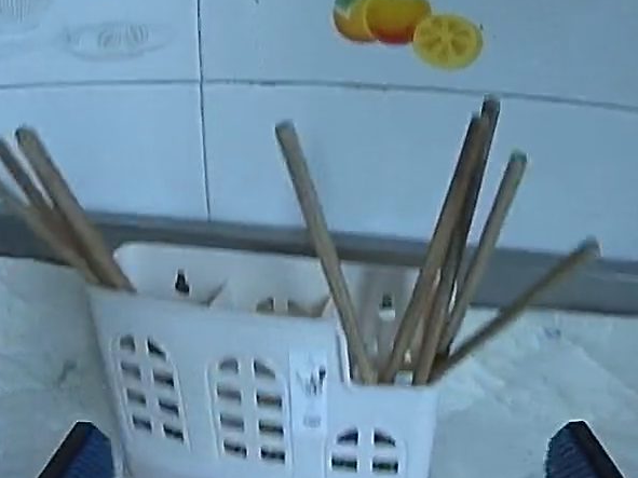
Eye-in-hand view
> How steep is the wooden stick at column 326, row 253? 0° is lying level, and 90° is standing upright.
71°.
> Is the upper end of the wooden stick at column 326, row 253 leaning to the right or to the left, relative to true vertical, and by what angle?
15° left.
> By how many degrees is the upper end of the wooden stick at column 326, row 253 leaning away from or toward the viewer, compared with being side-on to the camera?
37° toward.
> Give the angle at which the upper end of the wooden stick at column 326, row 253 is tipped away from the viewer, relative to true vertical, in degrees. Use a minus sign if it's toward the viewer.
-12
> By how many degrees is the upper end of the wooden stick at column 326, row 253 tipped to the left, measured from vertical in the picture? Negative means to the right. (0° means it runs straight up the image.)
19
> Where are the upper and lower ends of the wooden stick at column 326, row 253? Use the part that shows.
column 282, row 122 and column 371, row 383
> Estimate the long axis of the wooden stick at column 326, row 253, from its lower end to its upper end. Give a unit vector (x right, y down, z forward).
x=-0.27, y=-0.79, z=-0.55
